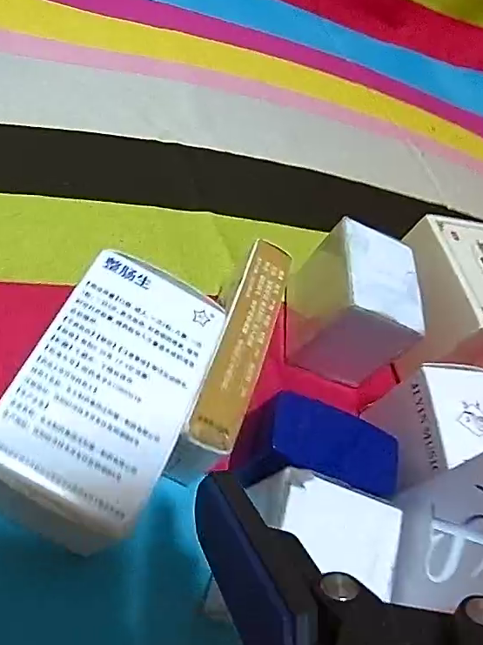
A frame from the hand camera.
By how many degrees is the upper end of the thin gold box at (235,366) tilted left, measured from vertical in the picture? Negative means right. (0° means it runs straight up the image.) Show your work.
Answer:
Ends: upper (271,242); lower (191,487)
Result: -18
